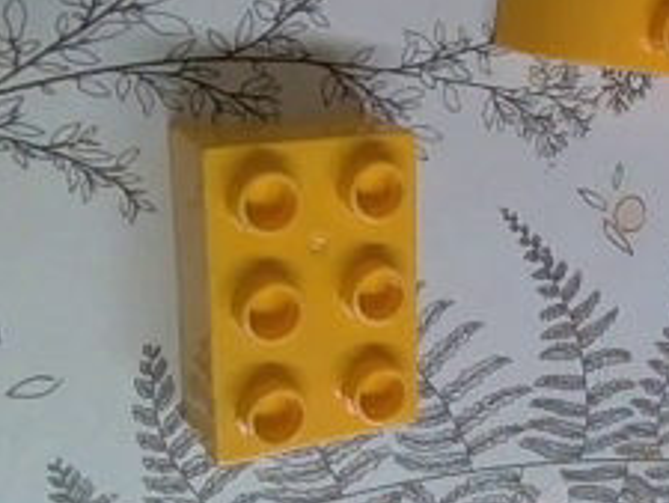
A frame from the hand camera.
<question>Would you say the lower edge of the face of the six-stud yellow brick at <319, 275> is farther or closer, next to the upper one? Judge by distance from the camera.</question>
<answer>Farther</answer>
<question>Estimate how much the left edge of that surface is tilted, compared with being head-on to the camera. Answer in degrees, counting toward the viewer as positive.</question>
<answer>20</answer>
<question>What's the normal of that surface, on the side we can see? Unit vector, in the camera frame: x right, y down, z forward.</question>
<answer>[0.33, 0.26, -0.91]</answer>
